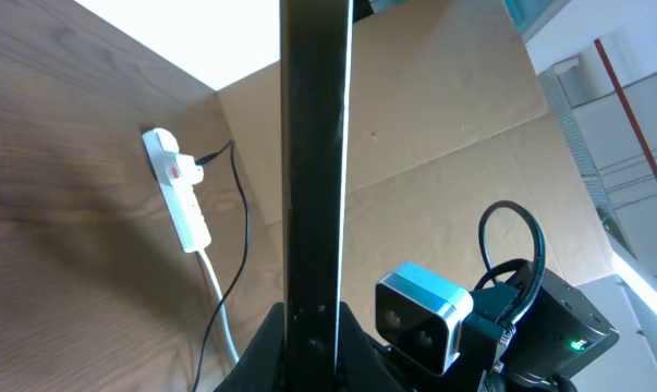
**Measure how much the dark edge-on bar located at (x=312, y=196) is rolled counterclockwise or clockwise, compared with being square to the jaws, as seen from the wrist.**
1 degree CW

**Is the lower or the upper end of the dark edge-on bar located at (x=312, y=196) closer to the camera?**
upper

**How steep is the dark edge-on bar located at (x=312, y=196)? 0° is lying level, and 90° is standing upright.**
24 degrees

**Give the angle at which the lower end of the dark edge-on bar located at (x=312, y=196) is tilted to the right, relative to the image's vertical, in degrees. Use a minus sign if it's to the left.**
-1

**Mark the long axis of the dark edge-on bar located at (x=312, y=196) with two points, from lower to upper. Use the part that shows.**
(x=308, y=391) and (x=317, y=0)

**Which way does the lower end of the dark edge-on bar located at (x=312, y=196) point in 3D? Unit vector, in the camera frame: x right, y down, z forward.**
(-0.04, 0.96, 0.26)

